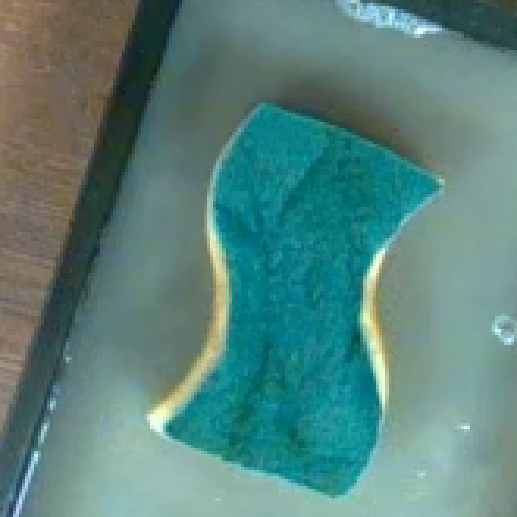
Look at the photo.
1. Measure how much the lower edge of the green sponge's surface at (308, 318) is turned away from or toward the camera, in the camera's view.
6 degrees away from the camera
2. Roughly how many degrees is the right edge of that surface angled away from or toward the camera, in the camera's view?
3 degrees away from the camera
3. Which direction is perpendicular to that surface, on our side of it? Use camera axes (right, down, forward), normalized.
[0.00, 0.05, -1.00]
